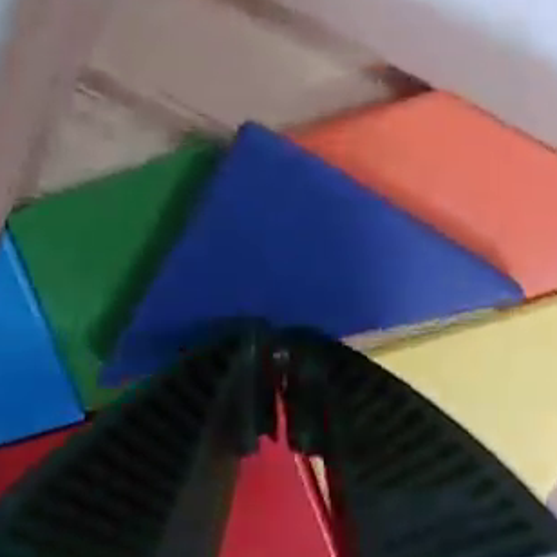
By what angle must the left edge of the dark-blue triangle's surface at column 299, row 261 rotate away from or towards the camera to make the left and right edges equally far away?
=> Turn it 4 degrees towards the camera
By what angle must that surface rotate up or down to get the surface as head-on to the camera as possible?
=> Turn it 17 degrees up
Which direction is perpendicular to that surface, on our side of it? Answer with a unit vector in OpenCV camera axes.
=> [-0.09, 0.30, -0.95]
